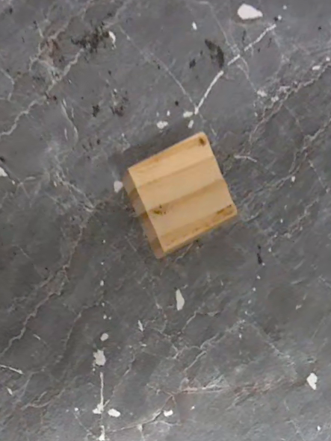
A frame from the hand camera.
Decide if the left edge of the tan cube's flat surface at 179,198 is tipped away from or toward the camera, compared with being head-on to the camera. toward
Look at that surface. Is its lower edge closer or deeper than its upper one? closer
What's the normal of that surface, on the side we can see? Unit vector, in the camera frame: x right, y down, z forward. (0.20, -0.25, -0.95)
